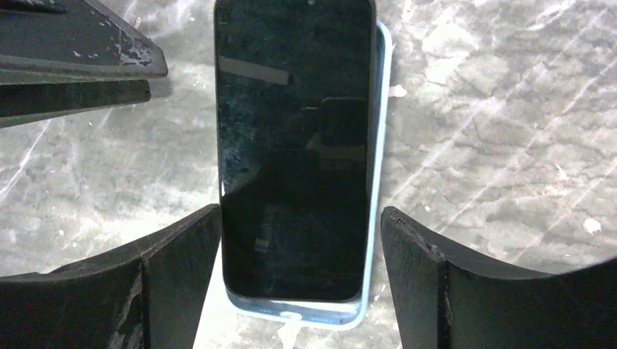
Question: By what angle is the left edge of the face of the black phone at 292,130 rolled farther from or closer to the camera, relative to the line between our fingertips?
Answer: 0 deg

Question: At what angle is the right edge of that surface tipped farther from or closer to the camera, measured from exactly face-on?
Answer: 4 deg closer

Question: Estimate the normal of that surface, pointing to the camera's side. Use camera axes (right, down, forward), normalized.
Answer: (-0.03, 0.15, -0.99)

